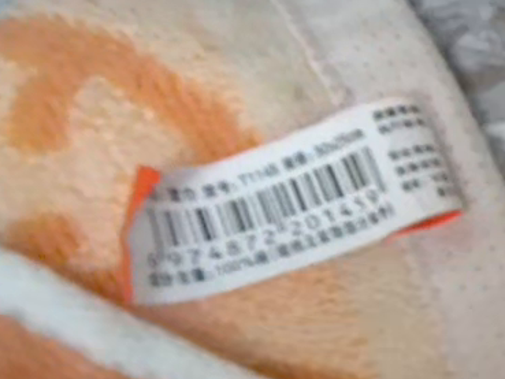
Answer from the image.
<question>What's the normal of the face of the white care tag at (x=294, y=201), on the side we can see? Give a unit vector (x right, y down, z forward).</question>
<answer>(-0.37, -0.29, -0.88)</answer>
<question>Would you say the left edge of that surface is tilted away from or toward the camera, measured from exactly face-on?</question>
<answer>away from the camera</answer>
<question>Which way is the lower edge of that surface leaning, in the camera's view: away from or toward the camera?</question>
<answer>toward the camera</answer>
